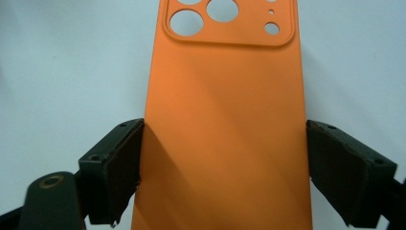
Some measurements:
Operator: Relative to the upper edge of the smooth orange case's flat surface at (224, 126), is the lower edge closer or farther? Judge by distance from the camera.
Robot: Closer.
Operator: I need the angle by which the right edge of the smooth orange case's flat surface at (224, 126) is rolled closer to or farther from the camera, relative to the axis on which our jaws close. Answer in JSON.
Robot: {"direction": "closer", "degrees": 1}
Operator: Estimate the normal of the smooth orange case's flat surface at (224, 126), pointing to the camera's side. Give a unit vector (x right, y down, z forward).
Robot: x=0.00, y=-0.21, z=-0.98
